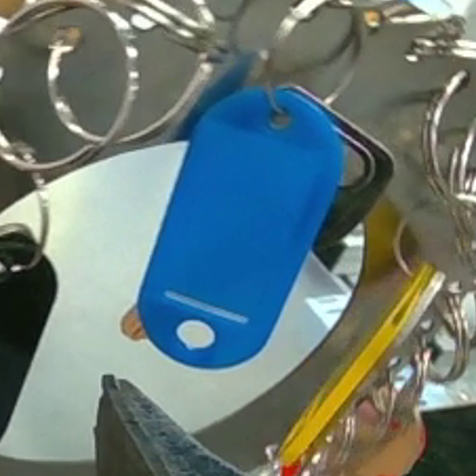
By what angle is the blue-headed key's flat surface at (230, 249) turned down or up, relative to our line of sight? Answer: 26° down
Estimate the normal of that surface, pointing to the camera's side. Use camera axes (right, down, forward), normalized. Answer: x=0.09, y=0.43, z=-0.90
